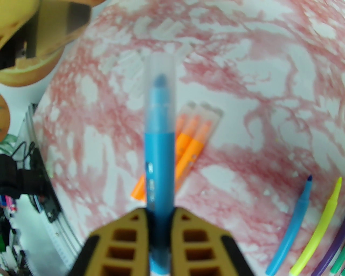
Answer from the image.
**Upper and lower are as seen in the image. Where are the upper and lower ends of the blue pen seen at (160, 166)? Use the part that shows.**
(159, 52) and (161, 274)

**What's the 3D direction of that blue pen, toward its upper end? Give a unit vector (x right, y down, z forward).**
(0.00, -1.00, -0.09)

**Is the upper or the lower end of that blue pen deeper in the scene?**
The lower end.

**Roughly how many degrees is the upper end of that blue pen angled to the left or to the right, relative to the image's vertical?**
0°.

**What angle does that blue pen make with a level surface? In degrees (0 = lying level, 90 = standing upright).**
15°.

